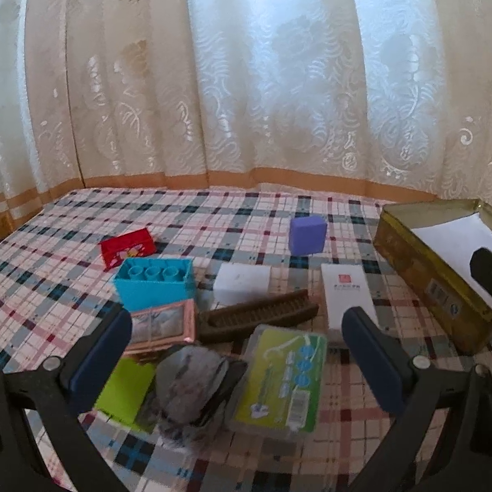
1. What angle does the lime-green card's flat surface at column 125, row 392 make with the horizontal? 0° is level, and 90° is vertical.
2°
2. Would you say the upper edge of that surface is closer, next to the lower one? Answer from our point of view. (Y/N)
N
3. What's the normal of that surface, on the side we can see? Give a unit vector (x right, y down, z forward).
(0.02, -0.83, -0.56)
